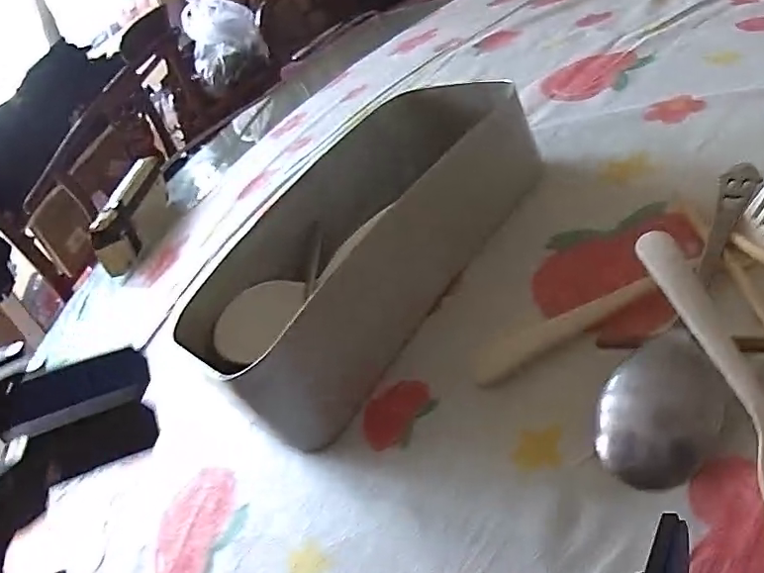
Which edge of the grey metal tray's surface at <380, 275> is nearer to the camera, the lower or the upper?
Upper.
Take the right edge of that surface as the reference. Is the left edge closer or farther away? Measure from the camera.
Closer.
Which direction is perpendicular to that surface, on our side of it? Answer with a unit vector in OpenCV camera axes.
[0.61, 0.16, -0.77]
